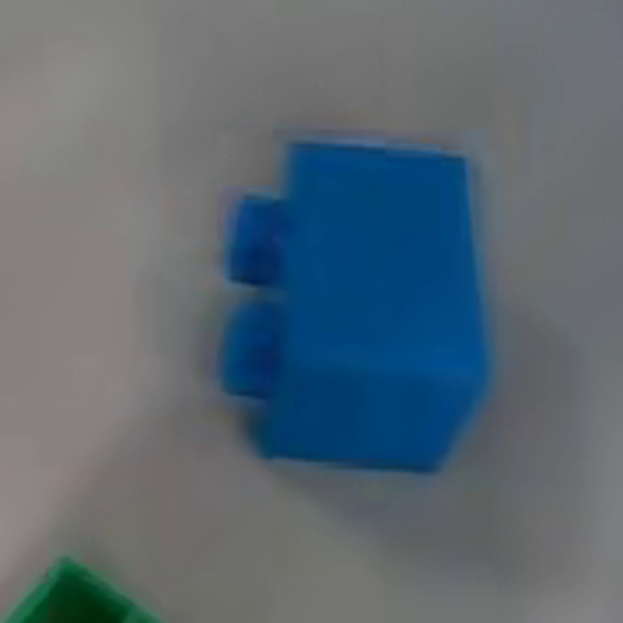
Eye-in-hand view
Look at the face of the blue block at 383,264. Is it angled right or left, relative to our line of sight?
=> Right.
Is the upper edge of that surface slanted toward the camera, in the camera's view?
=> Nope.
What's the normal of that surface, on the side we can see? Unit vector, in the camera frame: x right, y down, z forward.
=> [0.34, -0.60, -0.73]
